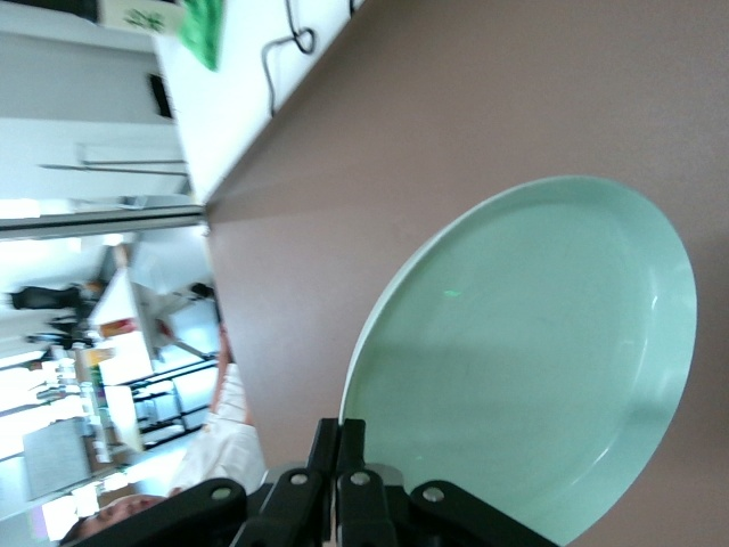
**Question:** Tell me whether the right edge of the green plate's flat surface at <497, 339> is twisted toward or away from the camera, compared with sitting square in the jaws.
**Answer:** away from the camera

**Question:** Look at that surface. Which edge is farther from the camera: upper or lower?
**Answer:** the lower edge

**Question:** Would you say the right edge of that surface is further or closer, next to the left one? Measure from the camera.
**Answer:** further

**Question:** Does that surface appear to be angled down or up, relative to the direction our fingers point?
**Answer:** down

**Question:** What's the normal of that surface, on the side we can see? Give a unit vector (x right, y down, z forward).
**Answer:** x=0.22, y=0.25, z=-0.94

